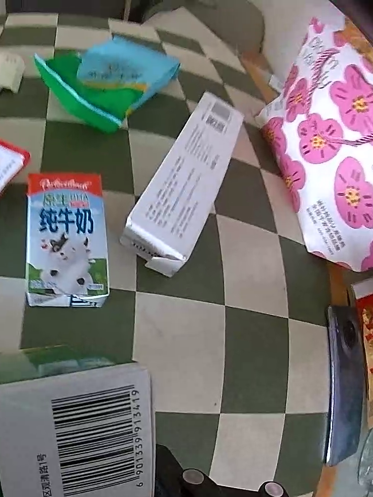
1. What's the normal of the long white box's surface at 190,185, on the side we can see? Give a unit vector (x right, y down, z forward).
[0.44, -0.36, -0.82]
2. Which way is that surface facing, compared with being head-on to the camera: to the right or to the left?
Right
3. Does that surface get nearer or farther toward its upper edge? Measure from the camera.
Farther
